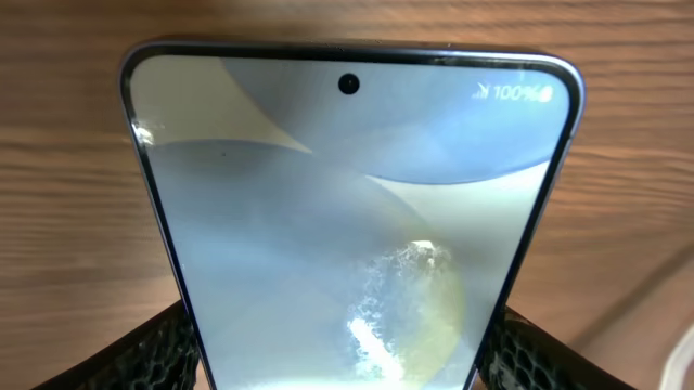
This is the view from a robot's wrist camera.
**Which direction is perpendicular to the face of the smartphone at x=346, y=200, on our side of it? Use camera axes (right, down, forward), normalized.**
x=-0.03, y=0.48, z=-0.88

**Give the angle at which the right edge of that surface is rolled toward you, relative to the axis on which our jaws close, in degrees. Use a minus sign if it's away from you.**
1

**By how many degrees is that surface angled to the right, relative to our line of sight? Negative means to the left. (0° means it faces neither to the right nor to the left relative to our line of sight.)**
-2

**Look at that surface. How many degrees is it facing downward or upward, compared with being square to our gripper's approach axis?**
3° downward.

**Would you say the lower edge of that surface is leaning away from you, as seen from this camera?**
Yes.

